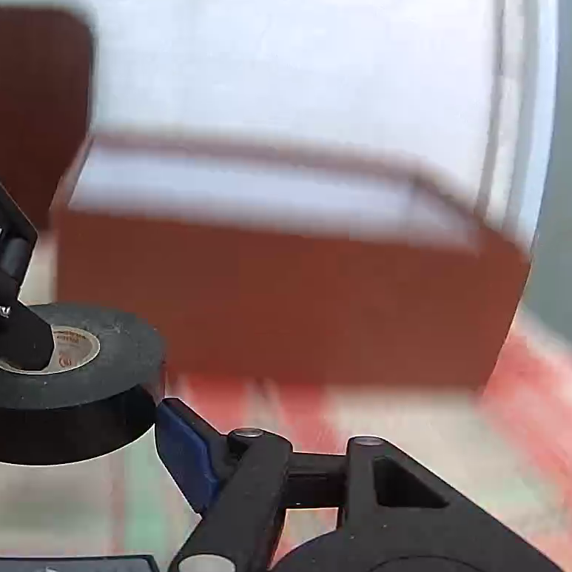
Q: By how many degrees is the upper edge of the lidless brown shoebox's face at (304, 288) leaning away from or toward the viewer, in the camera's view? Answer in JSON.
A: {"direction": "toward", "degrees": 30}
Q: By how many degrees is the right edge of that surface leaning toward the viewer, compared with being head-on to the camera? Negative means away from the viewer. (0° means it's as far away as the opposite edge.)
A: -16
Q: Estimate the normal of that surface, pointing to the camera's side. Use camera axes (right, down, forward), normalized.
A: (0.21, 0.48, -0.85)
